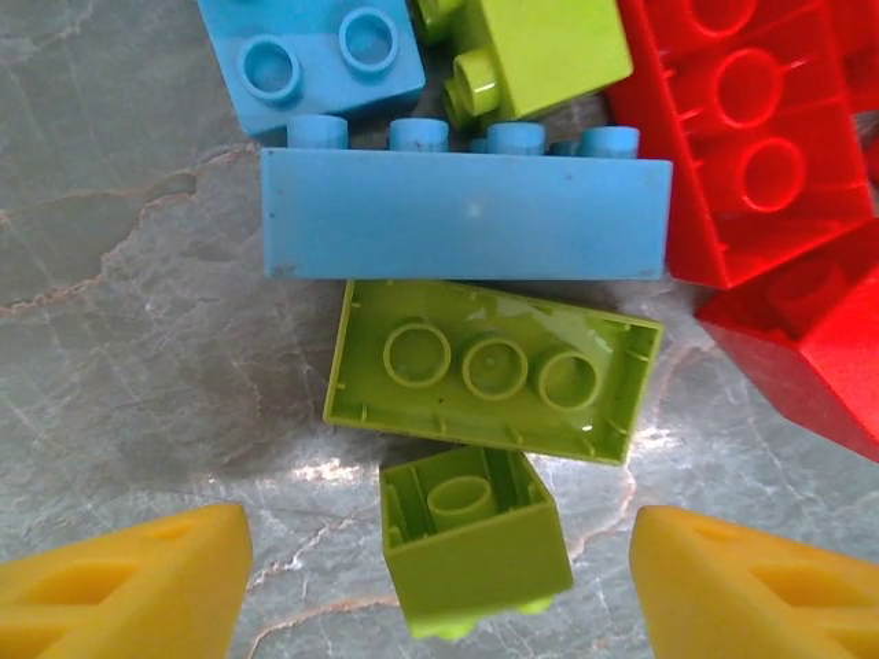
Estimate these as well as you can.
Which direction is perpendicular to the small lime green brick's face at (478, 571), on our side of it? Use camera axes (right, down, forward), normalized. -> (0.09, 0.14, -0.99)
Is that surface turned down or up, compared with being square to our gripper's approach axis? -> Up.
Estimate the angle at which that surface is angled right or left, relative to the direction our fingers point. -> Right by 6 degrees.
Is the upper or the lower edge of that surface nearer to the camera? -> The upper edge.
